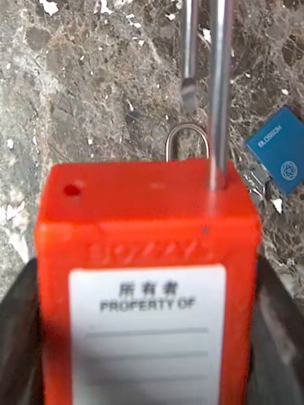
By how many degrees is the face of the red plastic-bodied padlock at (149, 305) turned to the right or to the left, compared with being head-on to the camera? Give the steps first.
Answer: Normal (right, down, forward): (0.08, 0.54, -0.83)
Result: 6° right
